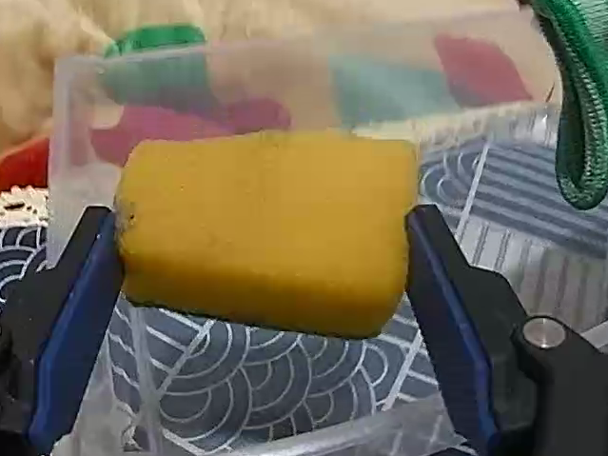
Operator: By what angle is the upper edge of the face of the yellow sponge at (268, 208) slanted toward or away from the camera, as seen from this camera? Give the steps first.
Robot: Normal (right, down, forward): [0.08, -0.44, -0.89]
Result: Away from the camera by 28°.
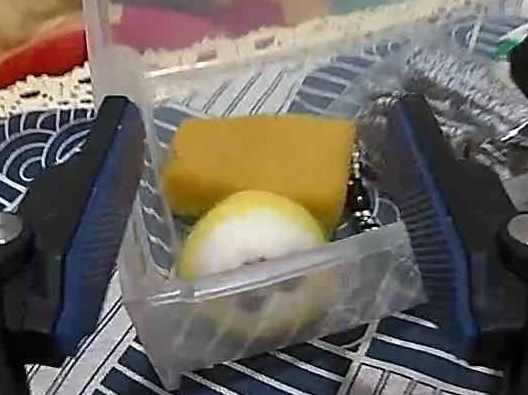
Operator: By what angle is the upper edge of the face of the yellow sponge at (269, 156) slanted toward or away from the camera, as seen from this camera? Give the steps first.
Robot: Normal (right, down, forward): [0.03, -0.56, -0.83]
Result: Away from the camera by 38°.
